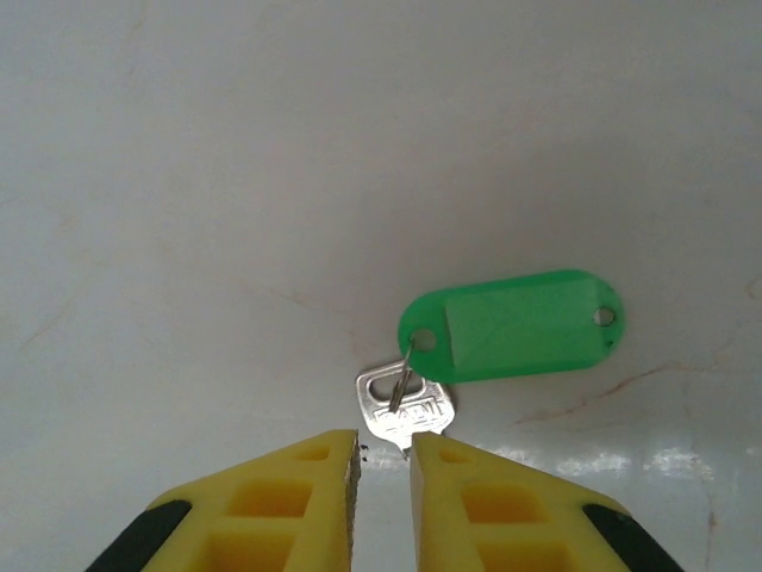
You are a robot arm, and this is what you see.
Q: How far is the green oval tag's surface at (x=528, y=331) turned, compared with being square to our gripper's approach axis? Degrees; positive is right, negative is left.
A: -18
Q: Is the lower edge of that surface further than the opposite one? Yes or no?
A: yes
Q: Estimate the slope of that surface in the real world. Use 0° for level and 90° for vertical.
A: 2 degrees
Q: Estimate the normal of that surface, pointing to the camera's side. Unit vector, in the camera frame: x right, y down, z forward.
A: [-0.30, 0.16, -0.94]
